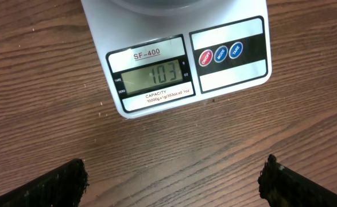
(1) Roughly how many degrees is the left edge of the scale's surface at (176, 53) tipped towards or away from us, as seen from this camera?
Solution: 7° towards
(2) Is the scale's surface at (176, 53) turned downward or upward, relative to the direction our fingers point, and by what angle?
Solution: 10° up
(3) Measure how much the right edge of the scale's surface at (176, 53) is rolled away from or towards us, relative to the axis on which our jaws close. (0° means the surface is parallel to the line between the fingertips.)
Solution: 7° away
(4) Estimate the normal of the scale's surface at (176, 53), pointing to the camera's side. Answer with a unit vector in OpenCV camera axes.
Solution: [0.08, 0.27, -0.96]
